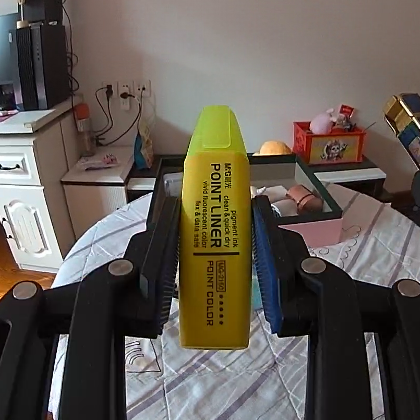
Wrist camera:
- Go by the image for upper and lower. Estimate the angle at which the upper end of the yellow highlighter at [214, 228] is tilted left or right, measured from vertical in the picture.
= 1 degree right
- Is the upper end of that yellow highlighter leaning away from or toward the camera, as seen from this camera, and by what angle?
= 17 degrees away from the camera
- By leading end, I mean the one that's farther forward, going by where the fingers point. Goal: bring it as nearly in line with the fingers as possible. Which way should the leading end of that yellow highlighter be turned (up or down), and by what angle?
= turn it 41 degrees down
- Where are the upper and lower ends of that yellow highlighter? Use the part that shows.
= [215, 105] and [212, 348]
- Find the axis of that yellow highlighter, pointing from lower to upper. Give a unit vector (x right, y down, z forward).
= (0.02, -0.95, 0.31)
